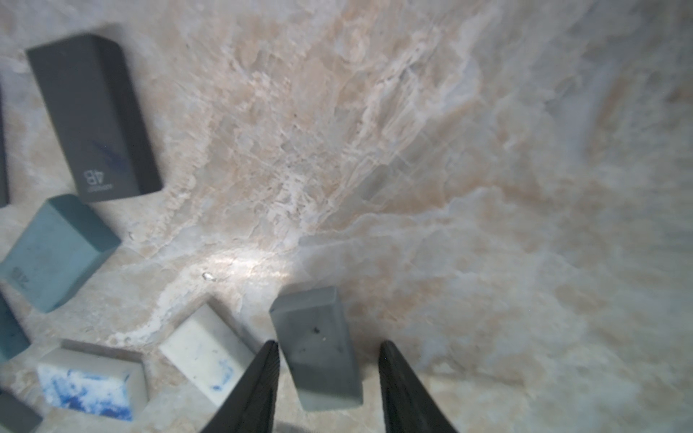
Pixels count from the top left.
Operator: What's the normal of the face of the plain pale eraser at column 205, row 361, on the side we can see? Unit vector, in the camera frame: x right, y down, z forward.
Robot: x=-0.04, y=0.24, z=-0.97
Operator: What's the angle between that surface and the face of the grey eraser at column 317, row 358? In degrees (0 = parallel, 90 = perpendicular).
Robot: 3 deg
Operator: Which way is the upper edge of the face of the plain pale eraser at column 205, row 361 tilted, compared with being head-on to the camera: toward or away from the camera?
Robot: toward
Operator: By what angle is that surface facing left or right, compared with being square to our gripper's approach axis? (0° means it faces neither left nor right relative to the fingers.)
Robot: 5 deg left
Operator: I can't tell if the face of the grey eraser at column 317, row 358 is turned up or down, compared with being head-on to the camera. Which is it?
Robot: down
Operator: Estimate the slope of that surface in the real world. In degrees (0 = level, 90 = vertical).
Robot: 1 deg
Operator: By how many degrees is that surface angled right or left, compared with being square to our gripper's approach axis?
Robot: 7 deg left
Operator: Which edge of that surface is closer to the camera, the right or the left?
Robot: right
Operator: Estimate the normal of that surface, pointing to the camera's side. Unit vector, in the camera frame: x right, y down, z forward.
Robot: x=-0.07, y=0.28, z=-0.96
